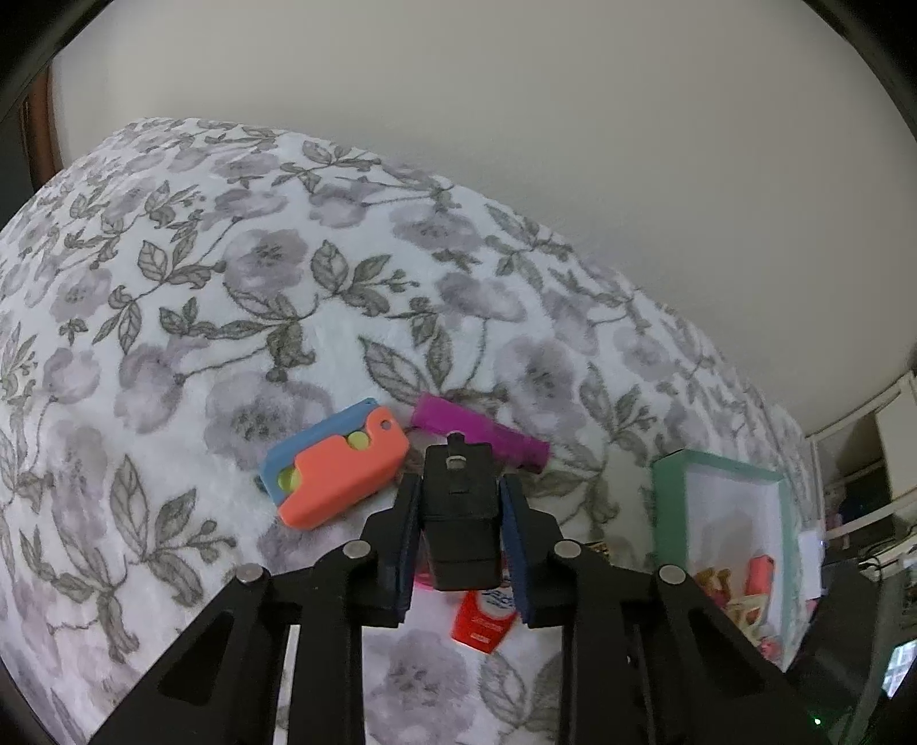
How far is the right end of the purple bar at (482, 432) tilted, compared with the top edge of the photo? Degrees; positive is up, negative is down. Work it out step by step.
Ends: right (547, 460); left (417, 403)
Result: -24
